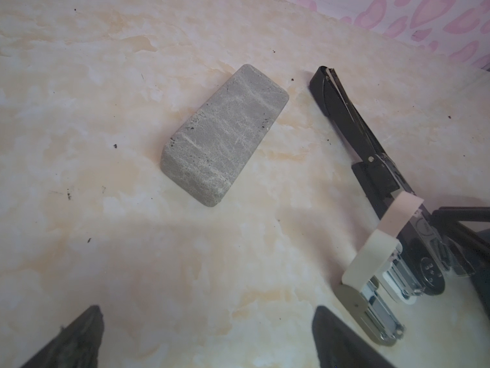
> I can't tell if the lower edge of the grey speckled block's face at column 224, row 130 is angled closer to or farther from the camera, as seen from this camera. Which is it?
closer
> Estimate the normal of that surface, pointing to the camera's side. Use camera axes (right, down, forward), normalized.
x=0.41, y=-0.44, z=-0.80
